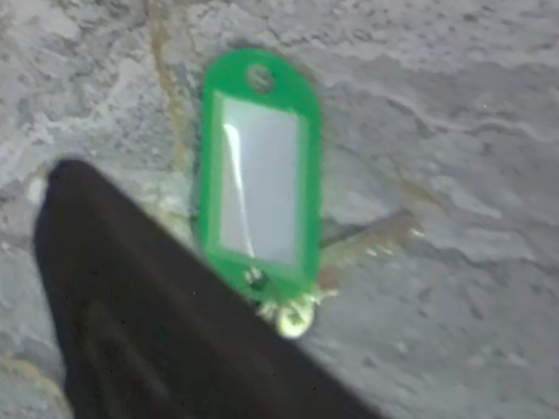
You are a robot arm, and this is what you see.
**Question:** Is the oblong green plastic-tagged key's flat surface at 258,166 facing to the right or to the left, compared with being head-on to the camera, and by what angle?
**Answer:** to the right by 14°

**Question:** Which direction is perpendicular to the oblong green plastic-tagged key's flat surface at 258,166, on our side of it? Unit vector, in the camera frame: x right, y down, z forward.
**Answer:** [0.26, 0.02, -0.97]

